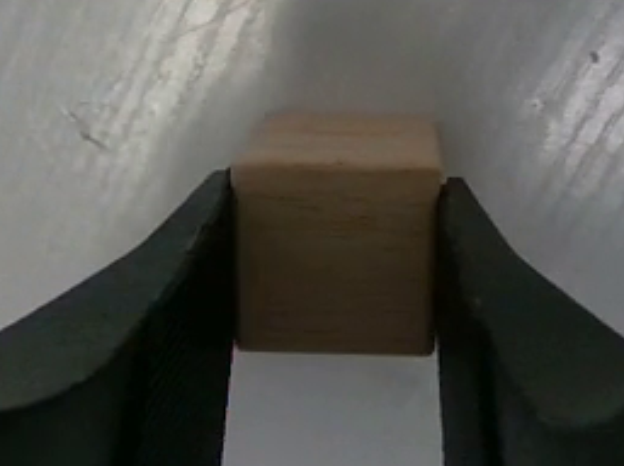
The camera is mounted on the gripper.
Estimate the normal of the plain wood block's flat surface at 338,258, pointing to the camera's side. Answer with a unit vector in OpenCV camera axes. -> [-0.11, 0.29, -0.95]
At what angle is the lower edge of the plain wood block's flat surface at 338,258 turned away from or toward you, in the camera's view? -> 19 degrees away from me
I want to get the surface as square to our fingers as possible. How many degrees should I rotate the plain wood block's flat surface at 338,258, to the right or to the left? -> turn it 3 degrees to the right
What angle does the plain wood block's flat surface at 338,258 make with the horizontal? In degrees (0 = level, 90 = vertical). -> 3 degrees
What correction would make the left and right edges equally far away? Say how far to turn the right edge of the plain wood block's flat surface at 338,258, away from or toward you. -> turn it 5 degrees away from me
